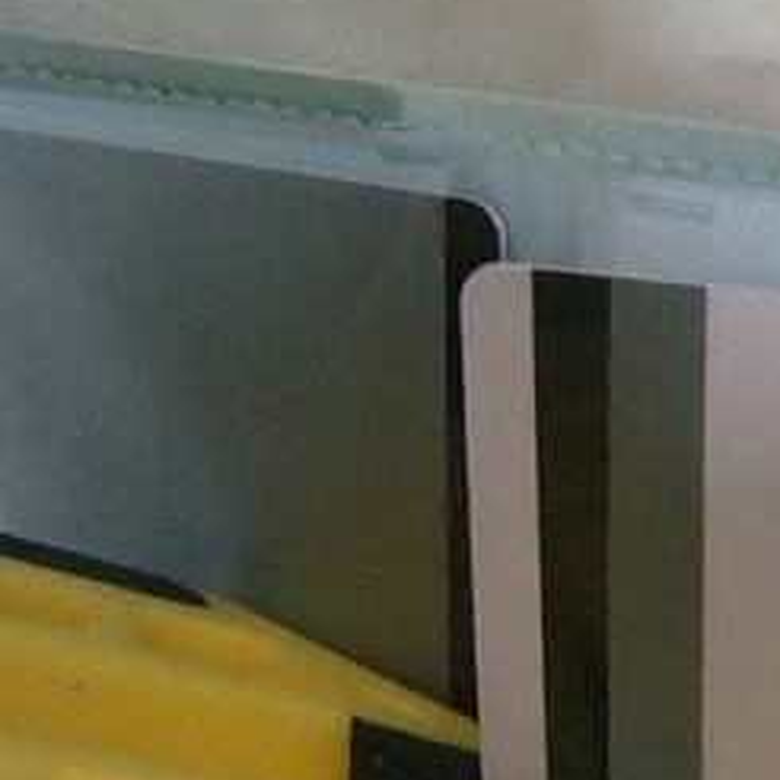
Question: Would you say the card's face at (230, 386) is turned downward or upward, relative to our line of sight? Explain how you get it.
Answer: Normal (right, down, forward): [-0.71, 0.13, -0.70]
Result: Down.

